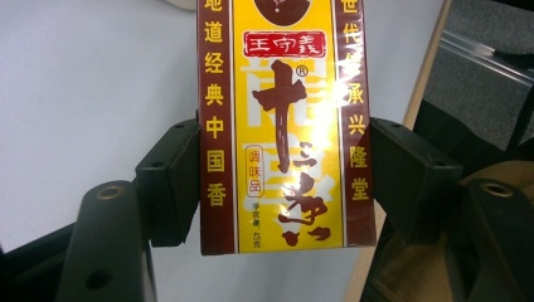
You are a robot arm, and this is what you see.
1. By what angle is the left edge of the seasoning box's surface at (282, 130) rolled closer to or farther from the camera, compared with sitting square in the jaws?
5° closer
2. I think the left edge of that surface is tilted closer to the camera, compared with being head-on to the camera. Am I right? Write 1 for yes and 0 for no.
1
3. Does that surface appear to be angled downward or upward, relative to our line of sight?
Up
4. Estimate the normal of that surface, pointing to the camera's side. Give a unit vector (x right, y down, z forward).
x=0.09, y=-0.07, z=-0.99
